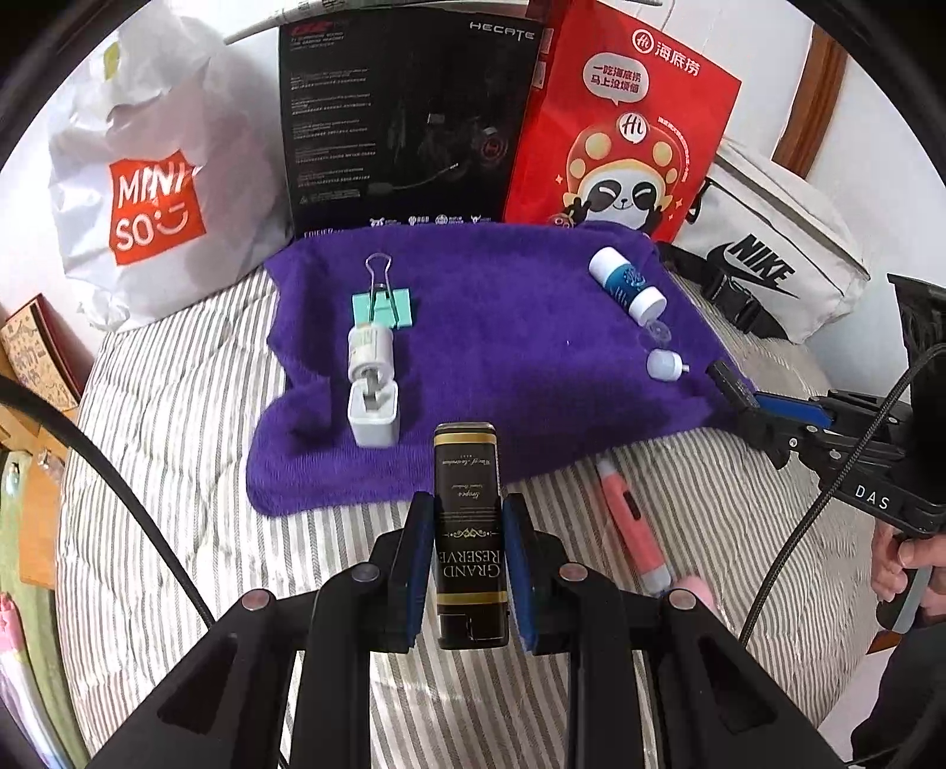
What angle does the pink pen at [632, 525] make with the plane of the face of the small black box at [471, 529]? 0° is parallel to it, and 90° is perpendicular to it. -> 8 degrees
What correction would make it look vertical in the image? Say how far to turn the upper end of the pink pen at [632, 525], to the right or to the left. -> Turn it 25 degrees right
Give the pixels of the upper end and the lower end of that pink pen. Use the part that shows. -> [599, 458] and [661, 593]
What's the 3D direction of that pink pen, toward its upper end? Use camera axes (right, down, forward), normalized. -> [-0.33, -0.78, 0.53]
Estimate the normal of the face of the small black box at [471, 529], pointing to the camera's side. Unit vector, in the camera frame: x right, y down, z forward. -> [0.03, -0.45, -0.89]
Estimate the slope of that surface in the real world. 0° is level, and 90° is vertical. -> 10 degrees
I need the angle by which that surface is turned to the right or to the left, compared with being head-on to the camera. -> 1 degree right
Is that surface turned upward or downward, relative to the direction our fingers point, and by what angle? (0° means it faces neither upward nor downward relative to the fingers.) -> 38 degrees up
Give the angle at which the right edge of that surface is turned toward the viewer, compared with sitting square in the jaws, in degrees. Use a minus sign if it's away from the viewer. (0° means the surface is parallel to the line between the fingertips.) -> 0
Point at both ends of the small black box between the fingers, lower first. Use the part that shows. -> [474, 649] and [465, 422]
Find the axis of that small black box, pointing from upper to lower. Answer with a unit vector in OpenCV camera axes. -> [0.05, 0.89, -0.45]
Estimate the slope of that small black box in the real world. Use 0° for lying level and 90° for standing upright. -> 8 degrees
